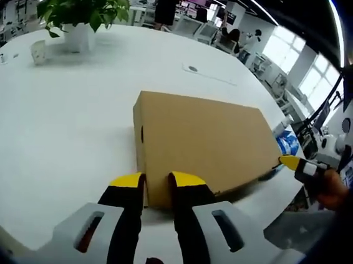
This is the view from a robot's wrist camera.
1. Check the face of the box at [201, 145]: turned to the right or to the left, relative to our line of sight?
Right.
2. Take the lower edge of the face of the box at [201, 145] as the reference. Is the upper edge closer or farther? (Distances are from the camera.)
Farther.
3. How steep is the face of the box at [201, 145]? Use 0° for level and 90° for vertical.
4°.
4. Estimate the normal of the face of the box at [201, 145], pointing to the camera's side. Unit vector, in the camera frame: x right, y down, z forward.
(0.35, -0.48, -0.81)
